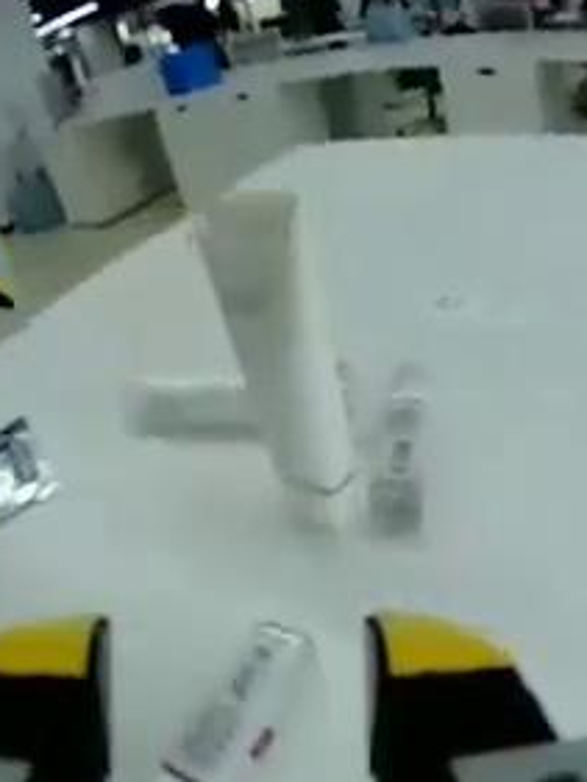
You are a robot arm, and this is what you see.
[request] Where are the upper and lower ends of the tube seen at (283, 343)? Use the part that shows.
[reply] (245, 187) and (319, 500)
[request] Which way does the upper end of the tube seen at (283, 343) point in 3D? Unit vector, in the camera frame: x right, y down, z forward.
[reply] (-0.19, -0.81, -0.56)
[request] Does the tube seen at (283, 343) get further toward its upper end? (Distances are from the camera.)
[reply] No
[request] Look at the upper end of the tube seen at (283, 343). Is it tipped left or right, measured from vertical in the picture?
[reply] Left
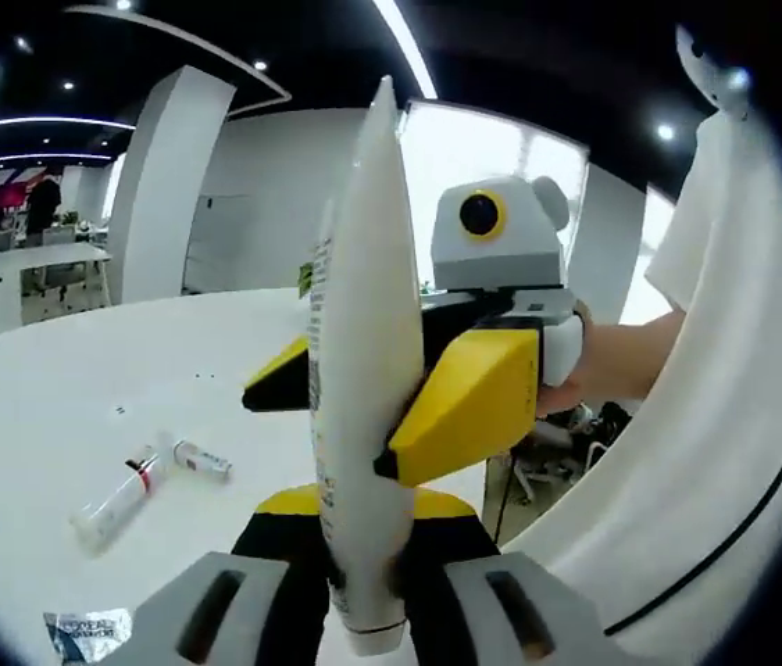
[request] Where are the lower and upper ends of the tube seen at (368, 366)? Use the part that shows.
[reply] (354, 654) and (376, 77)
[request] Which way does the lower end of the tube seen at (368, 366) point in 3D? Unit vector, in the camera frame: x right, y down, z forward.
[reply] (-0.04, 1.00, 0.02)
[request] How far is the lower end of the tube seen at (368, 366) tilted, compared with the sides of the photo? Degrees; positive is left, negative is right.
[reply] 2
